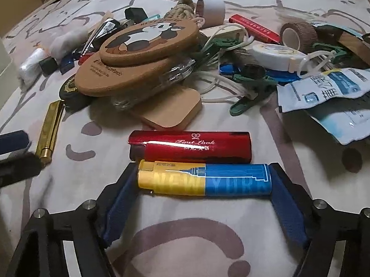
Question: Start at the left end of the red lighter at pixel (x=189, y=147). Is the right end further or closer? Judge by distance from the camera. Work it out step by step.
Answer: Ends: right (x=252, y=148); left (x=127, y=144)
Axis, left to right (right, down, forward): (0.99, 0.03, -0.15)
Result: closer

